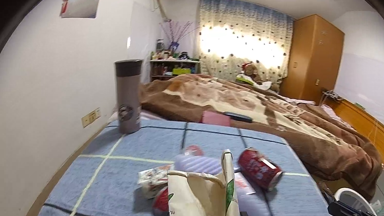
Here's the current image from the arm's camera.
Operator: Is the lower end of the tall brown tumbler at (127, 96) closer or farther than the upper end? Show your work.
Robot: Ends: lower (129, 134); upper (129, 59)
Axis, upper to lower (right, down, forward): x=-0.13, y=0.95, z=0.29
Result: farther
